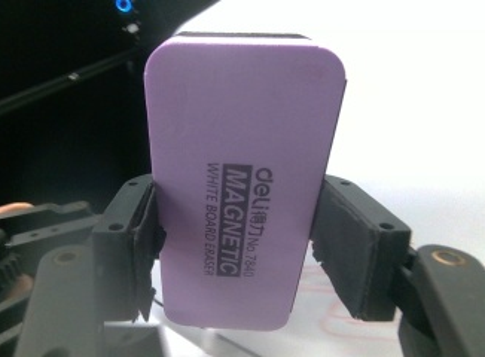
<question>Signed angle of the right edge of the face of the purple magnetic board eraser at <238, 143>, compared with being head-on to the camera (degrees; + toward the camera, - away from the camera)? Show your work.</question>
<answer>Normal (right, down, forward): x=-0.01, y=0.31, z=-0.95
Result: 1</answer>
